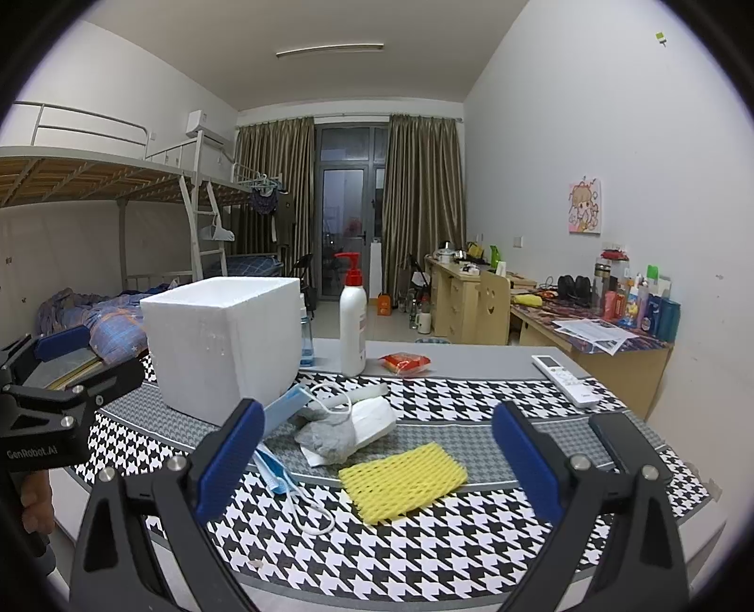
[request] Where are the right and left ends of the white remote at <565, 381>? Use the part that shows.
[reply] <595, 409> and <534, 354>
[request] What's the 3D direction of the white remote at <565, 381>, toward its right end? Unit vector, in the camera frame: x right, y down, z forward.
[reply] [0.01, 0.24, -0.97]
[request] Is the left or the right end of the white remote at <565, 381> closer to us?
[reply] right
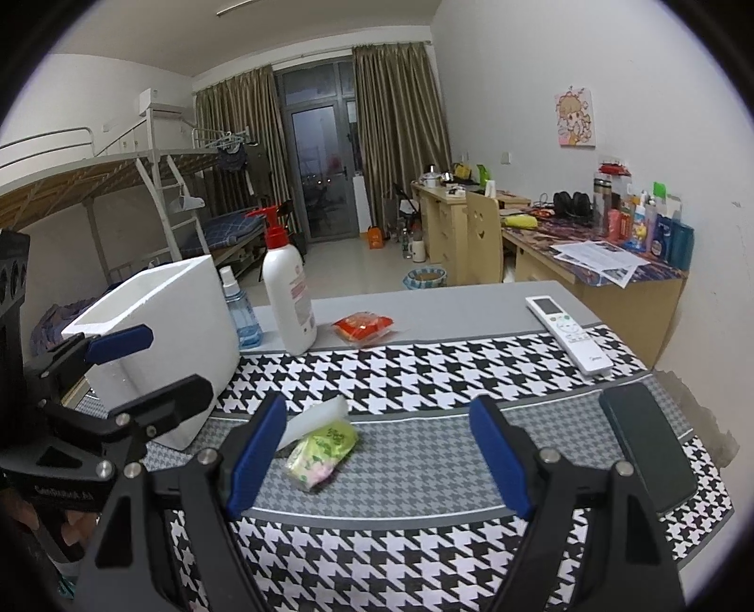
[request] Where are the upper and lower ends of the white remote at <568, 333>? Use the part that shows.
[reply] <529, 292> and <605, 377>
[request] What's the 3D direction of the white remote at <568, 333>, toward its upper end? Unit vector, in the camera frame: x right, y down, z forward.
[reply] [-0.01, -0.47, 0.88]
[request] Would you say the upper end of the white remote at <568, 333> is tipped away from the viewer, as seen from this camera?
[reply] yep
